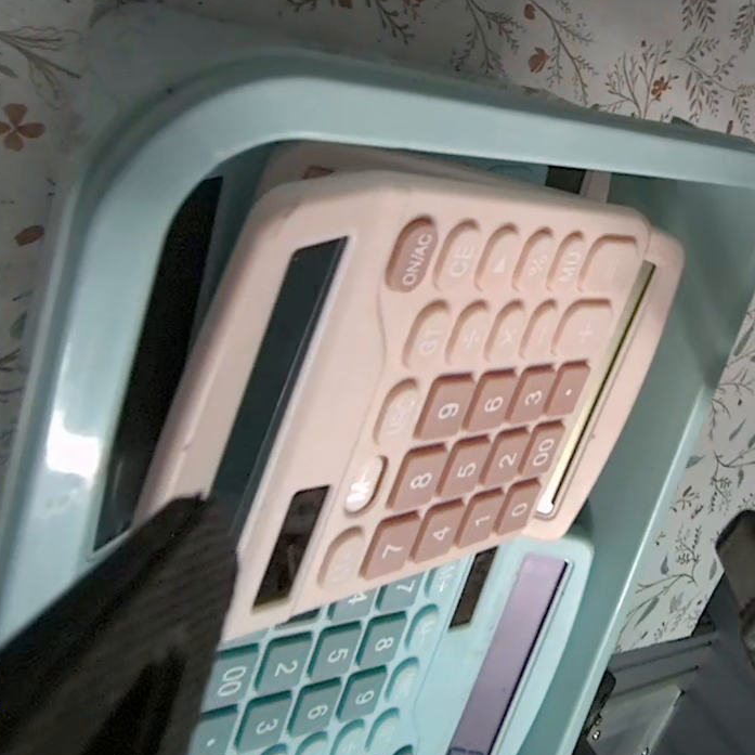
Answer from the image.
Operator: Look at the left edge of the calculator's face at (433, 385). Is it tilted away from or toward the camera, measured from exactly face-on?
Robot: toward
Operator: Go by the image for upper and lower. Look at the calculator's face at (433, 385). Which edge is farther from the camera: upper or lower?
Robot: lower
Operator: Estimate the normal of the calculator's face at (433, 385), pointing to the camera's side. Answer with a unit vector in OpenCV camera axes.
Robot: [0.47, 0.56, -0.68]
